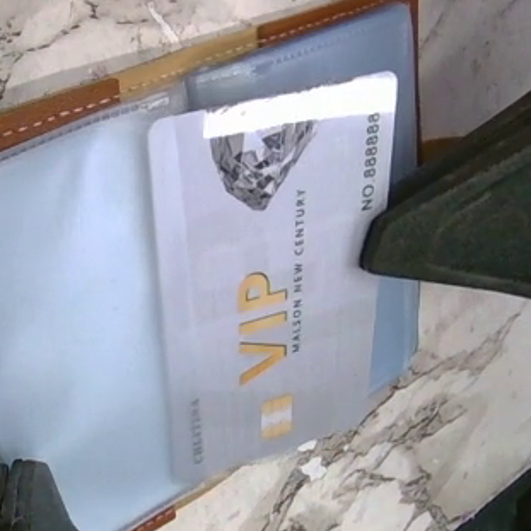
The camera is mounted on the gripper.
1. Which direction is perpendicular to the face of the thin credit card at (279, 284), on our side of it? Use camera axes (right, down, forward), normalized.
(0.57, 0.29, -0.77)
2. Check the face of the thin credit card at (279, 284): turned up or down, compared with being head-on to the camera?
Down
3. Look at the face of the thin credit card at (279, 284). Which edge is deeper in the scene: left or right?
Right
